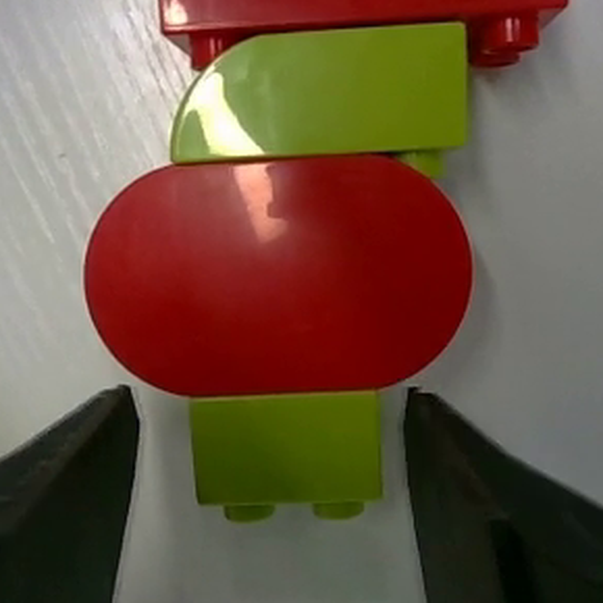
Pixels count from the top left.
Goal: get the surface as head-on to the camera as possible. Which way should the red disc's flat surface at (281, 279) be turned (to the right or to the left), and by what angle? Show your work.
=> Normal (right, down, forward): (-0.05, 0.12, -0.99)
Result: Turn it 4 deg right.
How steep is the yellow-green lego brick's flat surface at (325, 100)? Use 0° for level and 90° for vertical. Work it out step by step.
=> Normal (right, down, forward): (-0.04, 0.13, -0.99)
Up: (-0.08, 0.13, -0.99)
Result: 2 deg.
